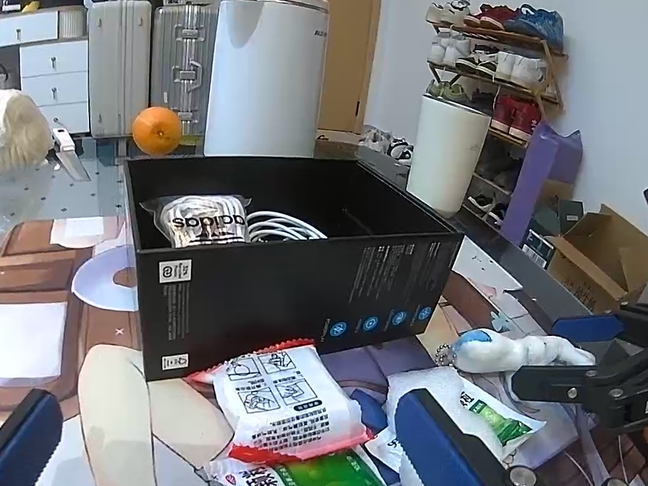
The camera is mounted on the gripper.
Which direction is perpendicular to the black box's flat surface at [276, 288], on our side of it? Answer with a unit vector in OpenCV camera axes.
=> [0.45, 0.49, -0.75]
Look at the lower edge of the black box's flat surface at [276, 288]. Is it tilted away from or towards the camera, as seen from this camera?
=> away
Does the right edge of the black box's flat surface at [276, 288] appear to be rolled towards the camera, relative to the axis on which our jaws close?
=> nope
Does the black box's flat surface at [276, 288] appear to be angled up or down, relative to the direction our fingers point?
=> down
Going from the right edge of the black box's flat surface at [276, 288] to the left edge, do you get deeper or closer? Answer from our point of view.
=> closer
